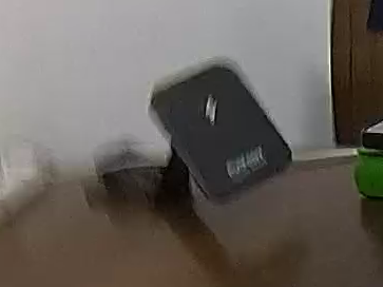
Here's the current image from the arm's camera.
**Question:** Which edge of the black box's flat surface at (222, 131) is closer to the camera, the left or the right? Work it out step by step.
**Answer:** Normal (right, down, forward): [0.19, -0.52, -0.83]
Result: Left.

